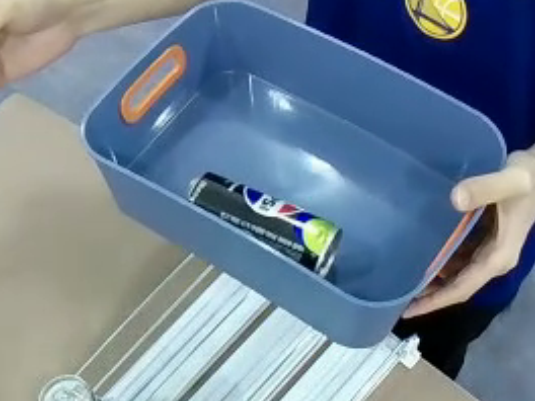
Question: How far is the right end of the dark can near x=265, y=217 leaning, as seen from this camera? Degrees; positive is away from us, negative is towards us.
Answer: -16

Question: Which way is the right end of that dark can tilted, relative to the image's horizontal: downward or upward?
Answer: down

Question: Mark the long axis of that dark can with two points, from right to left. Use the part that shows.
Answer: x=338, y=253 and x=192, y=183

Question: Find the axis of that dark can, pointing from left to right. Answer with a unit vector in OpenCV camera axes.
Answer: x=0.87, y=0.41, z=-0.29

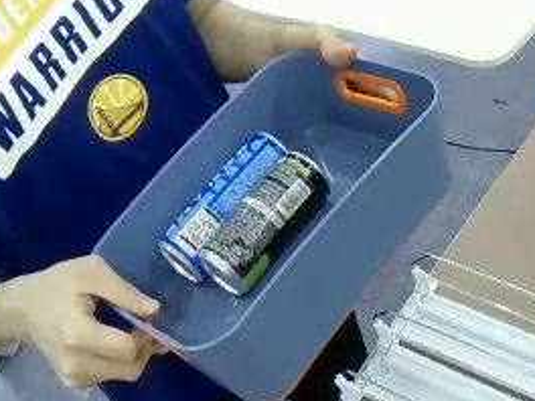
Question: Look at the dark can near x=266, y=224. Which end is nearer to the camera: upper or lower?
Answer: lower

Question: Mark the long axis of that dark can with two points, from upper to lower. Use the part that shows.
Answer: x=314, y=165 and x=220, y=284

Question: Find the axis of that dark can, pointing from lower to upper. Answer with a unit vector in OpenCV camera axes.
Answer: x=0.60, y=-0.72, z=0.35

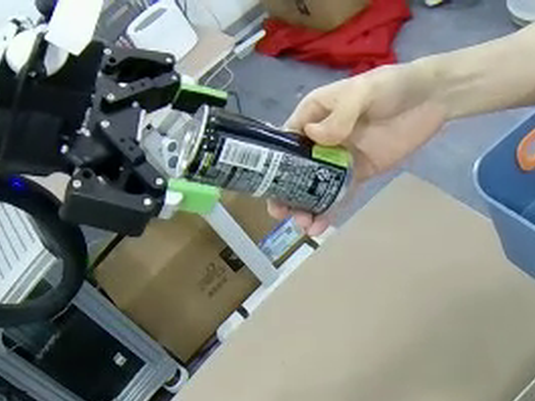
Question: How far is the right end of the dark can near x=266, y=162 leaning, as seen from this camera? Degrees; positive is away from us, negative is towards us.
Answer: 23

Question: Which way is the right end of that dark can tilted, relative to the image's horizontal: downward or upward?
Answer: down

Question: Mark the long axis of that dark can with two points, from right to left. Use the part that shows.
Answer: x=347, y=188 and x=186, y=139

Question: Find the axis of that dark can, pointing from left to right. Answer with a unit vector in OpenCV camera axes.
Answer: x=0.88, y=0.27, z=0.40

